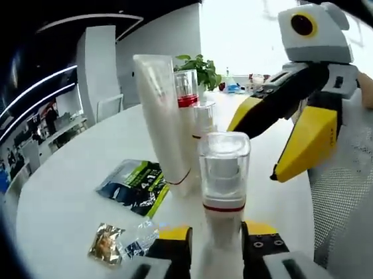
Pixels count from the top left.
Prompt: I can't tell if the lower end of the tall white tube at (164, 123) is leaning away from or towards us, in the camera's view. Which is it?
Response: Away.

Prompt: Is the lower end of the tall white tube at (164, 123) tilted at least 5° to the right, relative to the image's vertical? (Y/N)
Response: Y

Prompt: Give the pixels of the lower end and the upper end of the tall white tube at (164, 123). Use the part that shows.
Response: (186, 195) and (151, 50)

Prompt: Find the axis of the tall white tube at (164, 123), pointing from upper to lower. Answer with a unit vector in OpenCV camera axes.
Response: x=0.19, y=0.90, z=0.40

